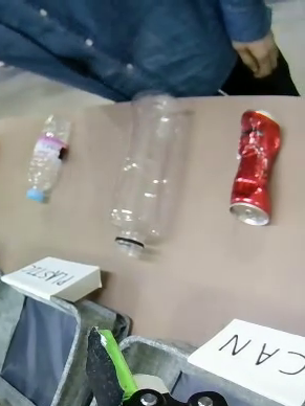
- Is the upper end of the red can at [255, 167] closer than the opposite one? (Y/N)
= N
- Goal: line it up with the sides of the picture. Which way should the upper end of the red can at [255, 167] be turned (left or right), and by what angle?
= turn it 8 deg left
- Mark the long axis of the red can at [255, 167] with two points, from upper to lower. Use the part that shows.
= [261, 111] and [246, 223]
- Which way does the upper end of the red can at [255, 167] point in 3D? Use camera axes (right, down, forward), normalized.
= (0.27, -0.92, 0.30)
